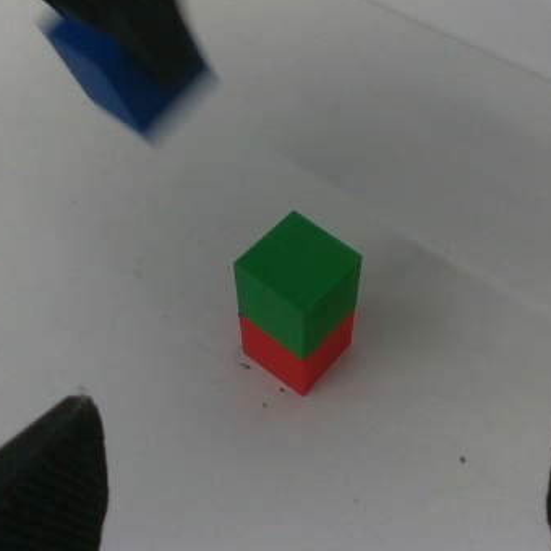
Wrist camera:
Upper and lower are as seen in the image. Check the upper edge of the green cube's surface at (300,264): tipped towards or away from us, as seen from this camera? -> away
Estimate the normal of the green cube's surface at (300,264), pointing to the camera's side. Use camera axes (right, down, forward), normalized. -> x=0.00, y=-0.56, z=-0.83
